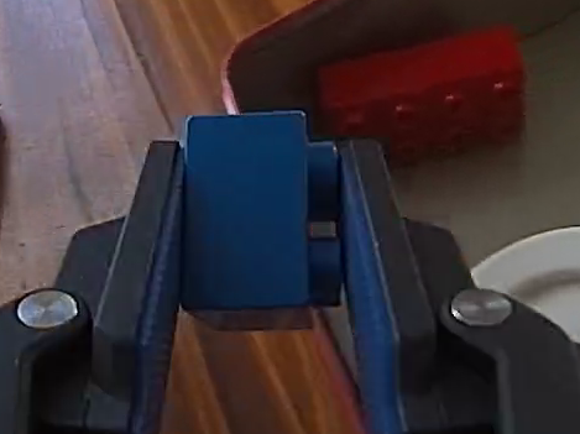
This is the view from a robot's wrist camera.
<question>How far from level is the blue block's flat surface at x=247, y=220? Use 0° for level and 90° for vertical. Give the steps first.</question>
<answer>Normal (right, down, forward): x=-0.04, y=-0.30, z=-0.95
Up: x=-0.24, y=-0.56, z=-0.79
Result: 21 degrees.</answer>
